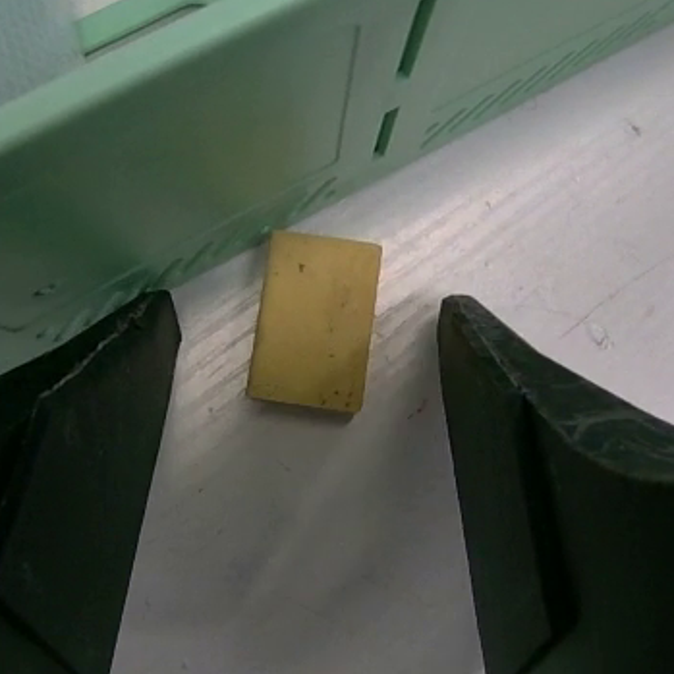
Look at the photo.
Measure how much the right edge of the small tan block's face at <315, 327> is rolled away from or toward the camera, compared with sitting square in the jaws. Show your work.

Normal (right, down, forward): [0.11, -0.04, -0.99]
Line between the fingertips: [1.00, 0.00, 0.00]
Result: 6° away

